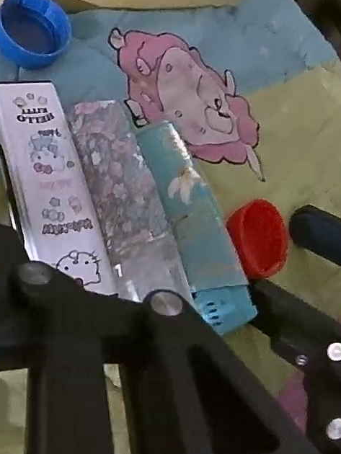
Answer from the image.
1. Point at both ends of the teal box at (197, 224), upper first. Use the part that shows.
(152, 121) and (232, 331)
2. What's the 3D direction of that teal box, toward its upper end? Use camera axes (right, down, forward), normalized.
x=-0.37, y=-0.88, z=0.30
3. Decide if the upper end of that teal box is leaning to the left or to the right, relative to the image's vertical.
To the left
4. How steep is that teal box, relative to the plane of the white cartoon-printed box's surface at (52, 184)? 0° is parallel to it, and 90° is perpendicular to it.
7°
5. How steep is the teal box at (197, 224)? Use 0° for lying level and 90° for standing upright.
7°
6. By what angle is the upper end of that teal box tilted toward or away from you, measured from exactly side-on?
Away from me by 17°
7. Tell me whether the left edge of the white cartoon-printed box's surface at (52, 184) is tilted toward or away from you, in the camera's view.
Toward me
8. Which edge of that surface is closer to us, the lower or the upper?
The lower edge
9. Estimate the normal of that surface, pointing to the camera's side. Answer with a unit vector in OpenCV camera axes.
x=0.54, y=-0.36, z=-0.76
